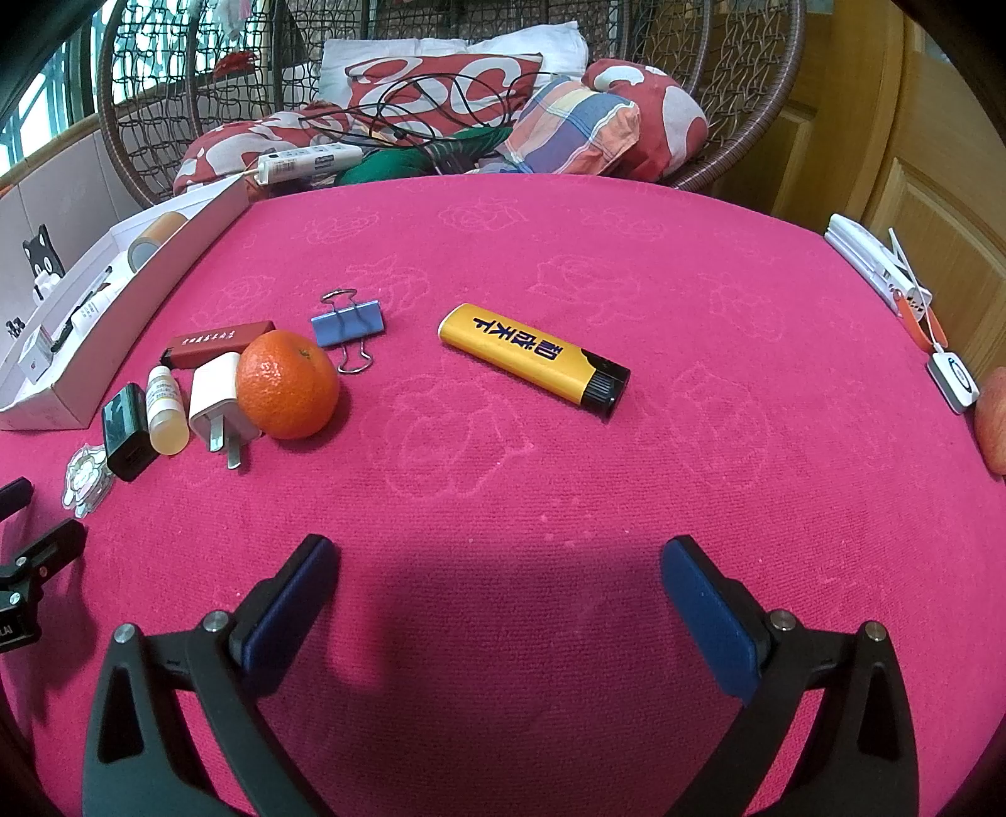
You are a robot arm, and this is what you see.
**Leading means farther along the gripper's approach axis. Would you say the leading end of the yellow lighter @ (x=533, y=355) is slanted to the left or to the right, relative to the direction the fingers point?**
To the left.

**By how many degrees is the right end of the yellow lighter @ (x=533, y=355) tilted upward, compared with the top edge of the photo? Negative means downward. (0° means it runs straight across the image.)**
-25

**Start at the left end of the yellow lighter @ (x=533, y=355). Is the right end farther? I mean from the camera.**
No.

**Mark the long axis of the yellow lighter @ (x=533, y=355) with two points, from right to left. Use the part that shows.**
(x=620, y=397) and (x=444, y=315)

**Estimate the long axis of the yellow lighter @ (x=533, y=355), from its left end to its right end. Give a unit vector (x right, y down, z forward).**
x=0.83, y=0.44, z=-0.34

